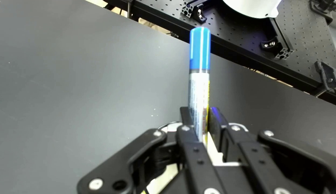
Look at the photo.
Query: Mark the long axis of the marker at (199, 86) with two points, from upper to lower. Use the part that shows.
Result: (199, 27) and (199, 144)
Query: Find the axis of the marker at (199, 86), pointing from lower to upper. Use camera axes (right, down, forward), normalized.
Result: [0.01, -1.00, 0.09]
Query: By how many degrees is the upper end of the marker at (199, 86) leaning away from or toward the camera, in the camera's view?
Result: 9° away
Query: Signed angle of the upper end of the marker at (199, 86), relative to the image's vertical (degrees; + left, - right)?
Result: 0
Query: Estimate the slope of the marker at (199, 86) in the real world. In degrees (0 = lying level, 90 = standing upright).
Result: 31°
